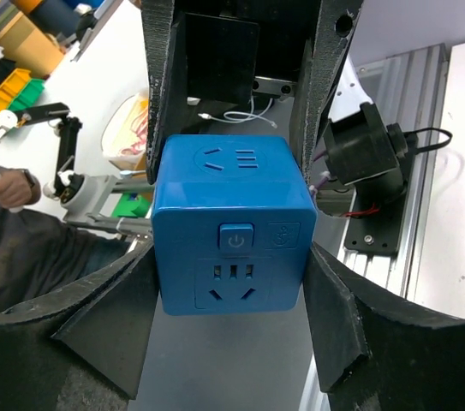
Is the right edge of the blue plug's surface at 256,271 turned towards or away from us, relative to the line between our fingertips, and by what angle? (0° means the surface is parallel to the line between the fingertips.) 5 degrees away.
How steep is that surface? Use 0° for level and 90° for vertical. 78 degrees.
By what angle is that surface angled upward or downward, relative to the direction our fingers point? 14 degrees up.
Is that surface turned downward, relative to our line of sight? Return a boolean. True
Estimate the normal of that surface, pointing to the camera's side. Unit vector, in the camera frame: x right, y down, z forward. x=0.05, y=0.59, z=-0.81
